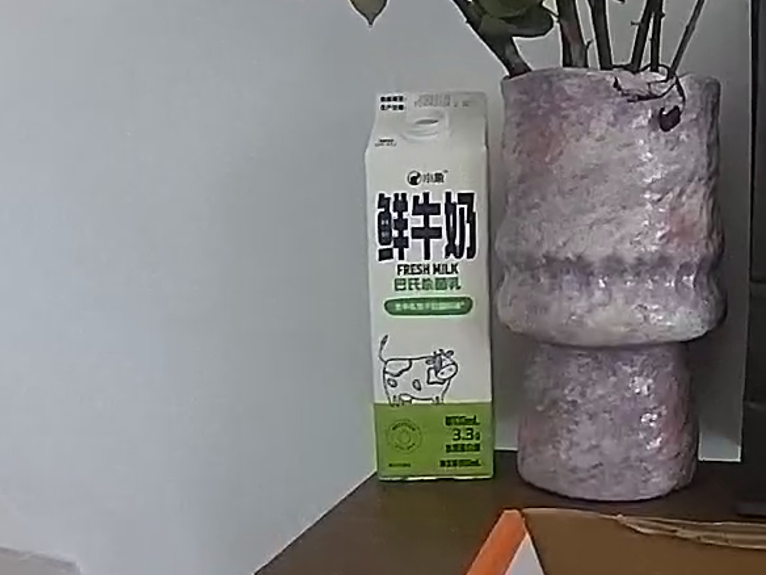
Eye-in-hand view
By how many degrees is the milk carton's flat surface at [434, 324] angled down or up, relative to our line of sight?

Down by 8°

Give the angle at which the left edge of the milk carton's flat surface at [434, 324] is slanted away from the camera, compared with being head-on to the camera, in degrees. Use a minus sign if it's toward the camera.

6

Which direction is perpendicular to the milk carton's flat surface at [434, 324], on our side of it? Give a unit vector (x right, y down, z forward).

(-0.15, 0.11, -0.98)

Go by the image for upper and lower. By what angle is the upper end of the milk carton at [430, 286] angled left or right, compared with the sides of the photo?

Left by 2°

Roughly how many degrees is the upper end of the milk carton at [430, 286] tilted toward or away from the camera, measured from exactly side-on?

Toward by 6°

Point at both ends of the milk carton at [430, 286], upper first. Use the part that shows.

[424, 93] and [441, 478]

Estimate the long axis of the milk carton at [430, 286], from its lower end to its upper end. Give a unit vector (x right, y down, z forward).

(-0.05, -0.99, -0.10)

